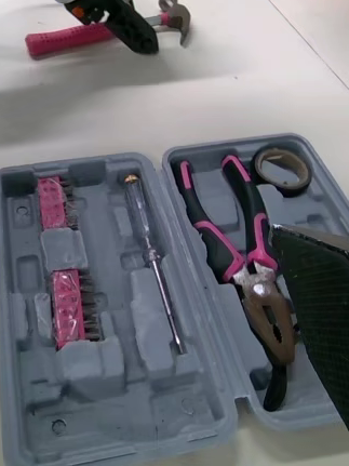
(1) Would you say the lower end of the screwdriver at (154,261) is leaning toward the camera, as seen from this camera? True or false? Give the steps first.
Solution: Ends: lower (181,354); upper (128,174)
Axis, upper to lower (right, down, forward): x=0.27, y=0.81, z=-0.52
Result: true
